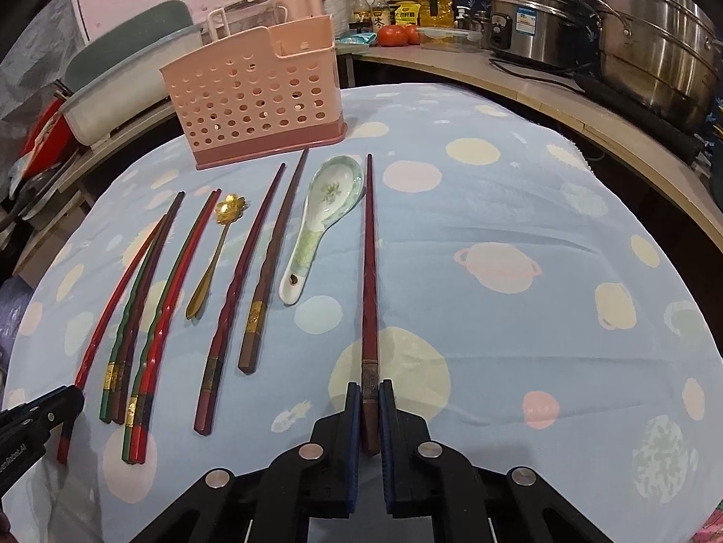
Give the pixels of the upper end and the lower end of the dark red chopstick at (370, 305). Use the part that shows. (370, 154) and (370, 456)
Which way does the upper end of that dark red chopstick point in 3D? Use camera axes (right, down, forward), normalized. (0.02, -0.72, 0.69)
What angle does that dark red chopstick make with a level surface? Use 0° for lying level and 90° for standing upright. 2°
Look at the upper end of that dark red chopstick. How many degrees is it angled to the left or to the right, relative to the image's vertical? 0°
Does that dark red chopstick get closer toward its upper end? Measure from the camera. no
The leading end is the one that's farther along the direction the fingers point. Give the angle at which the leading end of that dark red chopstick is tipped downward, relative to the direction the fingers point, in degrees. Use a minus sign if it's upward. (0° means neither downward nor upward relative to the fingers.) -40
